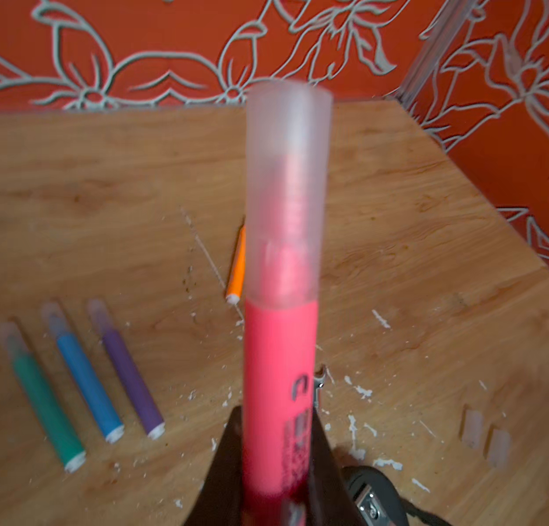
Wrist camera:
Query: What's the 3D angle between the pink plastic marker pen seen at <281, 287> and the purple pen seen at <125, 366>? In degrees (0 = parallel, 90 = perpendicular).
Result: 51°
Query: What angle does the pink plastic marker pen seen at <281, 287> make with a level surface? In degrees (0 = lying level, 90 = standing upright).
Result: 44°
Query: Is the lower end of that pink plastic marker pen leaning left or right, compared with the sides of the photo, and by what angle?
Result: 1° left
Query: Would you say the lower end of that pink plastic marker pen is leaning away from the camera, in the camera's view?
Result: yes
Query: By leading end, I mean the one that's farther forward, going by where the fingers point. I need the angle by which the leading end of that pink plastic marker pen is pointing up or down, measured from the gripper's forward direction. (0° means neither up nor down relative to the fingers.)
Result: 75° up
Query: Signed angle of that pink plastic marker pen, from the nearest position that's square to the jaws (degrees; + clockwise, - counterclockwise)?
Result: 0
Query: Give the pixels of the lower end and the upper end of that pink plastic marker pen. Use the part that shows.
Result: <277, 525> and <284, 81>
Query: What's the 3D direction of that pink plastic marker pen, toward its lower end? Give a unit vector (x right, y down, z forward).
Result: x=-0.01, y=0.97, z=0.22
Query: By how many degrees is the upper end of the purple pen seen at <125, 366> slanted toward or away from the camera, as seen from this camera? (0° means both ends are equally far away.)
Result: 20° away
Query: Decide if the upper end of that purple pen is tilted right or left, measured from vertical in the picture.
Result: left
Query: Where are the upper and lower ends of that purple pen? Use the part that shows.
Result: <91, 298> and <160, 436>
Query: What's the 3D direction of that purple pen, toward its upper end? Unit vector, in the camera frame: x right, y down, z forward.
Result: x=-0.62, y=-0.72, z=0.31
